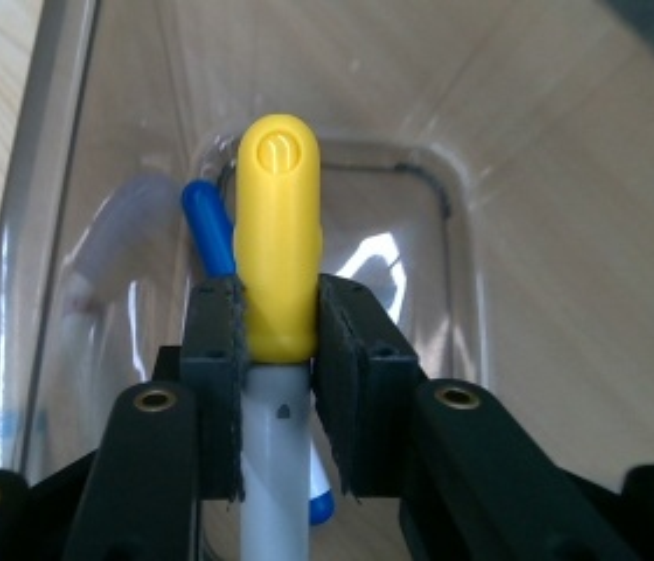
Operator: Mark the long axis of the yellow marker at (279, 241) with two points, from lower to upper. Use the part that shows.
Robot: (280, 363) and (277, 115)
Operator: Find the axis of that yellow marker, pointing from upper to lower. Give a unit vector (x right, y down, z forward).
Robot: [0.01, 1.00, -0.02]
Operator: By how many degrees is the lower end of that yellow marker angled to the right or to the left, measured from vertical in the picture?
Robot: right by 1°
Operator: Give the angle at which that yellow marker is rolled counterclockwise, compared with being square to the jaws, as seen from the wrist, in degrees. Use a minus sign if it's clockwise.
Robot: 1
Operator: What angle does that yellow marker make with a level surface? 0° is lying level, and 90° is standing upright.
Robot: 13°
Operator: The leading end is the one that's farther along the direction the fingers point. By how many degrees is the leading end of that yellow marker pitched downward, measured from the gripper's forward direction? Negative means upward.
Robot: -71
